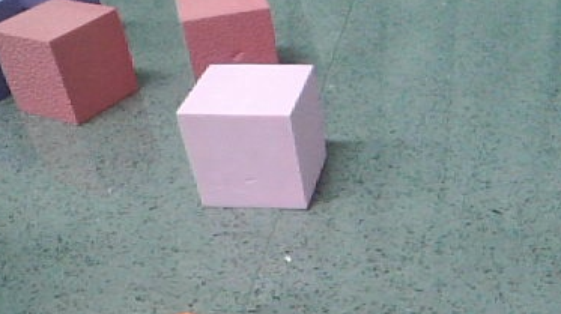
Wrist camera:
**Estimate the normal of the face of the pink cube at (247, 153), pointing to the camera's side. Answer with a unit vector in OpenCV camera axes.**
x=-0.25, y=0.53, z=-0.81

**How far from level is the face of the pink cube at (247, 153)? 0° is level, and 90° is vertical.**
89 degrees

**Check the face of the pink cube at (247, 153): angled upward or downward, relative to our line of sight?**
downward

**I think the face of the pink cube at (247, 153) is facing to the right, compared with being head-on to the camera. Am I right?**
no

